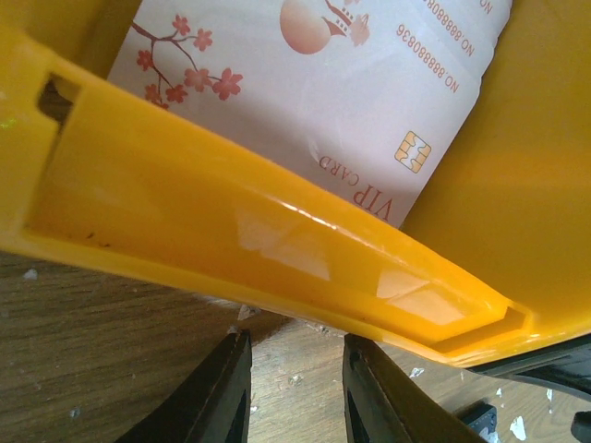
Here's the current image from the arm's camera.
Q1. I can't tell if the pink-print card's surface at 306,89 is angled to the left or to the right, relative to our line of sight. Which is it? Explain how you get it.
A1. Normal (right, down, forward): x=0.39, y=0.28, z=-0.88
Result: To the right

